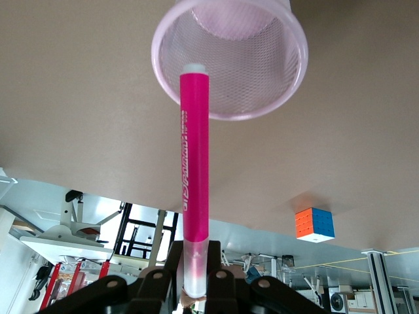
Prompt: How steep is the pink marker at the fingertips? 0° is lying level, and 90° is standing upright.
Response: 45°

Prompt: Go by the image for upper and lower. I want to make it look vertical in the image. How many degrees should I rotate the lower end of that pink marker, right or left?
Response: turn it 1° left

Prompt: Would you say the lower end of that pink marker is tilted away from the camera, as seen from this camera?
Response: yes

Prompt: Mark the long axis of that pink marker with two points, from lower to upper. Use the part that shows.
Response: (196, 297) and (194, 63)

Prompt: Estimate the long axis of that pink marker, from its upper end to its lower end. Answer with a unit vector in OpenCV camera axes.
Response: [0.00, 0.97, 0.23]

